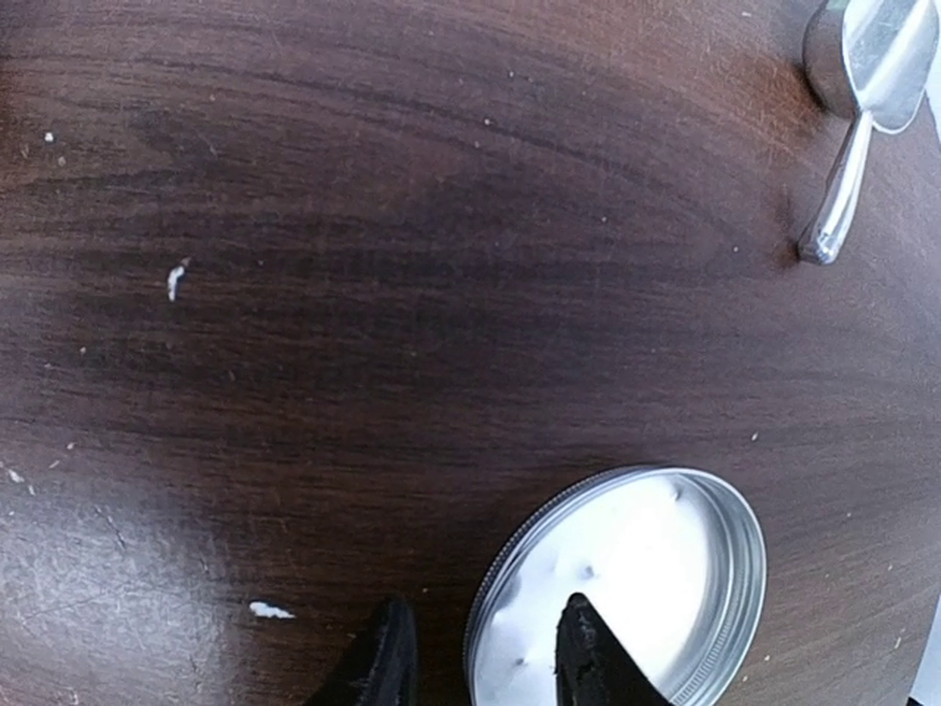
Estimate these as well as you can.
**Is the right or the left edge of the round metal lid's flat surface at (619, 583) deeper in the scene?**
The right edge

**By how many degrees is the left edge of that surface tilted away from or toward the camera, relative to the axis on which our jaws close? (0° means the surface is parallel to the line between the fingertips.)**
Toward the camera by 20°

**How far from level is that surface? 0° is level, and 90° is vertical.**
2°

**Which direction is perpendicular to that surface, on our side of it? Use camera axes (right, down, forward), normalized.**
(0.31, 0.00, -0.95)

